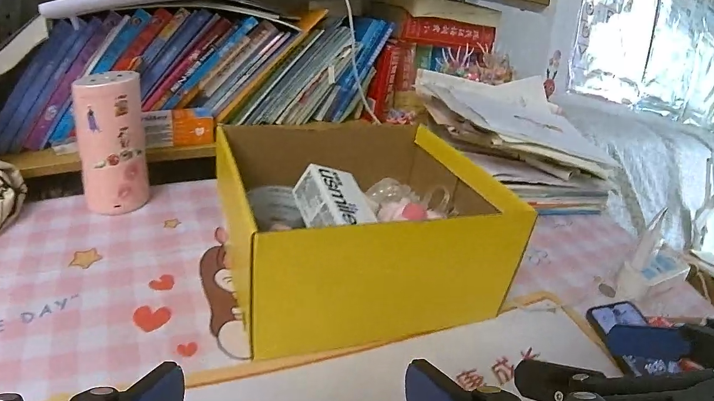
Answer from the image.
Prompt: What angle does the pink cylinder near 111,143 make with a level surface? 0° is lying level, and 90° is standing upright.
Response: 88 degrees

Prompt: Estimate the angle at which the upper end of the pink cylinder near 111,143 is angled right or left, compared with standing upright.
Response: 0 degrees

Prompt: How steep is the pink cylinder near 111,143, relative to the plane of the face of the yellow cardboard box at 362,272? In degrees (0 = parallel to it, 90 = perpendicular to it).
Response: 2 degrees

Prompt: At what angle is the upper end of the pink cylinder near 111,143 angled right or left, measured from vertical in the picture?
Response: left by 6 degrees

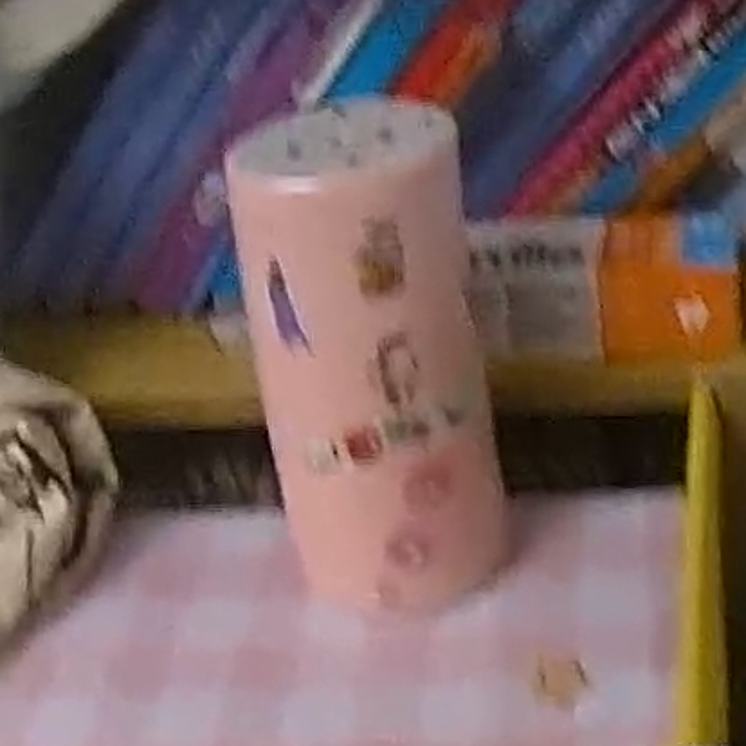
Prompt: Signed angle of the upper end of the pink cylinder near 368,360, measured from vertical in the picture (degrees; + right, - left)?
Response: -9

